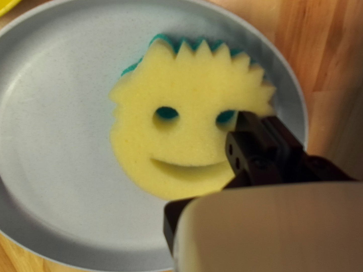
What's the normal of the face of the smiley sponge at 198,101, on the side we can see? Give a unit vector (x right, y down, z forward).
x=0.08, y=0.43, z=-0.90
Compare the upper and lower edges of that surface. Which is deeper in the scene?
lower
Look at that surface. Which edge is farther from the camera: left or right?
right
